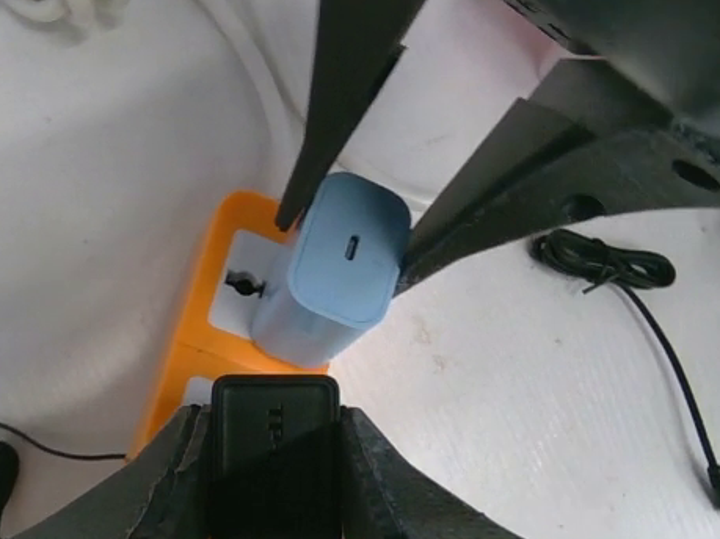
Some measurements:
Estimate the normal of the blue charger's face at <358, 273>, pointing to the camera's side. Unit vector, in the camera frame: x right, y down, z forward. x=0.31, y=-0.31, z=-0.90
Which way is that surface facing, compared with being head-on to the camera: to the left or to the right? To the right
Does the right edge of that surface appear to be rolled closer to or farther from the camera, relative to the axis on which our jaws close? Farther from the camera
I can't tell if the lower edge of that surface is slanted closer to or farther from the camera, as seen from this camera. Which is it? Closer to the camera
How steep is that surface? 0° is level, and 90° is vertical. 11°
